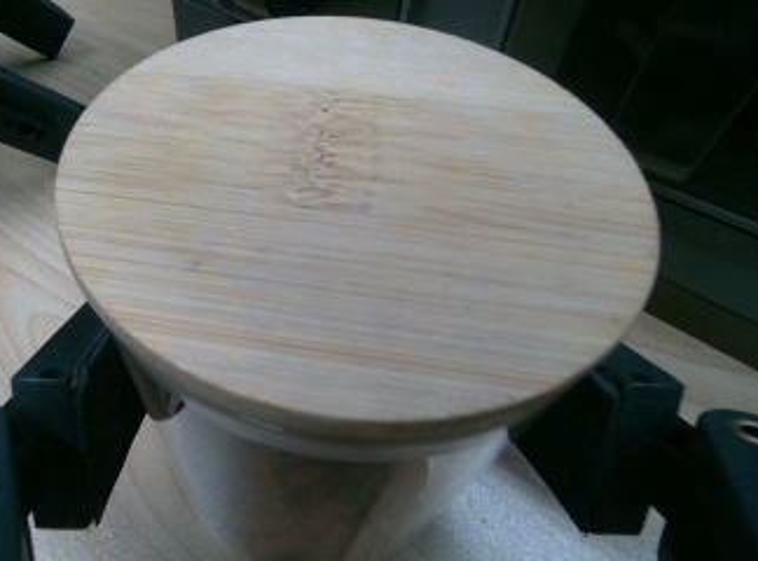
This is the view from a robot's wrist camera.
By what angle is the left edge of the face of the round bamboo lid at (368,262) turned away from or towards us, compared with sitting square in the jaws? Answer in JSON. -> {"direction": "none", "degrees": 0}
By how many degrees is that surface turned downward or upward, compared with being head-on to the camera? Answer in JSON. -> {"direction": "up", "degrees": 37}
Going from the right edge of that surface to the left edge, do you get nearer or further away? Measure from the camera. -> Nearer
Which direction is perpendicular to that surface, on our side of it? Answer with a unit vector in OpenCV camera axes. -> (0.18, -0.57, -0.80)
